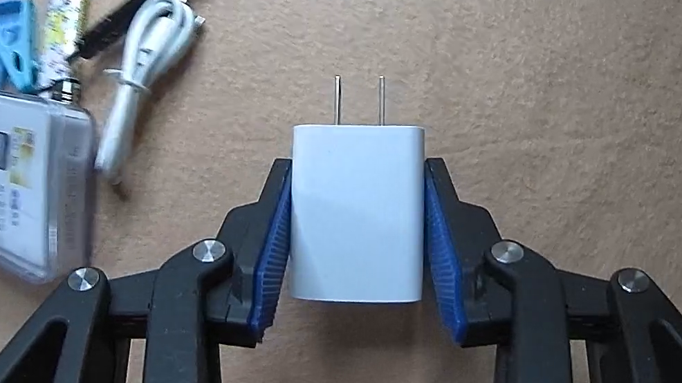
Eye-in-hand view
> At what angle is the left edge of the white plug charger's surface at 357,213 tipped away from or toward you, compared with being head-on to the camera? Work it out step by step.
Normal (right, down, forward): [-0.09, -0.03, -1.00]
Result: Away by 3°.
